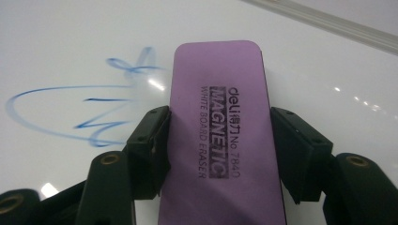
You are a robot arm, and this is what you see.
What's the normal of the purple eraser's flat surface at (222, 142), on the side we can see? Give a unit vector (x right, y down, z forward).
x=-0.08, y=-0.38, z=-0.92
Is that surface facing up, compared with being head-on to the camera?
yes
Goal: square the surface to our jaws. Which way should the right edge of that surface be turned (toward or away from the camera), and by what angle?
turn it away from the camera by 5°
